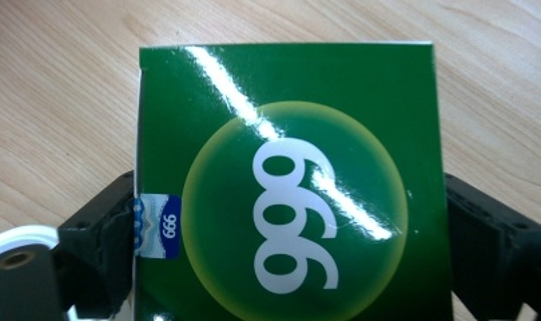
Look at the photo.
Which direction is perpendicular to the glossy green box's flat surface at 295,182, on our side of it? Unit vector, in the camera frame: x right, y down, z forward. (0.04, -0.07, -1.00)
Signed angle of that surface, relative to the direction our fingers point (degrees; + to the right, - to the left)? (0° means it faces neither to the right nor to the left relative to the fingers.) -1
